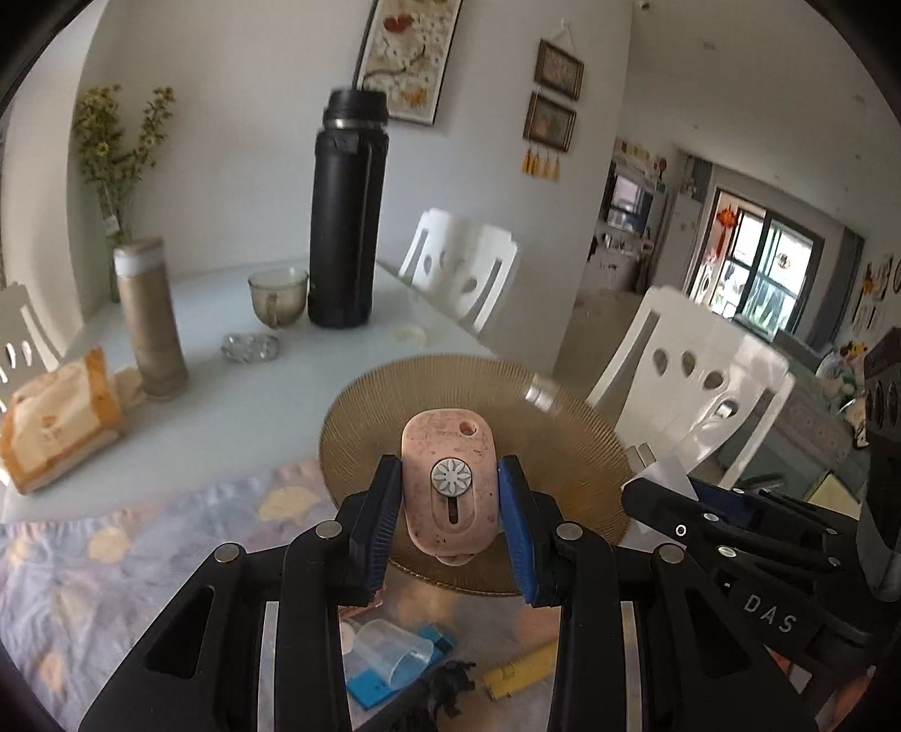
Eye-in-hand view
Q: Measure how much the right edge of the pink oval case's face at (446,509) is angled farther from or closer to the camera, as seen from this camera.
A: Closer by 2°.
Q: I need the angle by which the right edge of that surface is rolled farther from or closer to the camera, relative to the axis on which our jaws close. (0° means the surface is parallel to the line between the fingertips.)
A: Closer by 3°.
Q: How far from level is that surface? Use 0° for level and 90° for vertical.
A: 36°.
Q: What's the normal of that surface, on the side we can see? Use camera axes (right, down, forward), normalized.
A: [-0.03, -0.42, -0.91]
